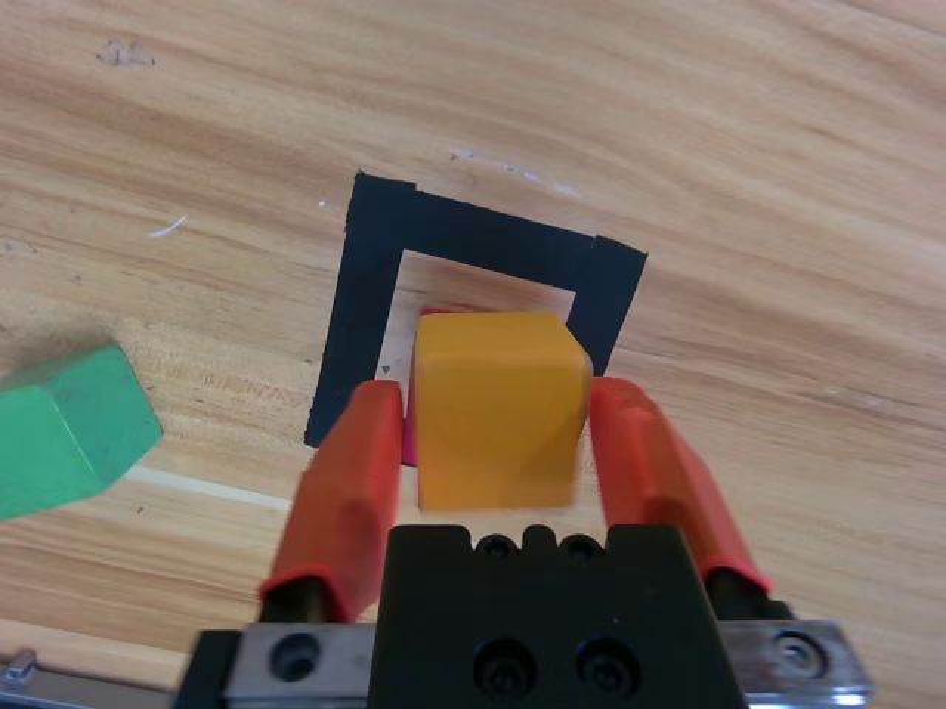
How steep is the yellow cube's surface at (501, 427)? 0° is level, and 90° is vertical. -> 2°
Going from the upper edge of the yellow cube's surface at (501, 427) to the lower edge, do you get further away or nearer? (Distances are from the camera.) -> further away
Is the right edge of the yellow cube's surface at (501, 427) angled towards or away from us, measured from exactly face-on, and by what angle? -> away by 5°
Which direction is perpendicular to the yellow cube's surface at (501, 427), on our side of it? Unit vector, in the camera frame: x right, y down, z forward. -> (0.04, 0.31, -0.95)
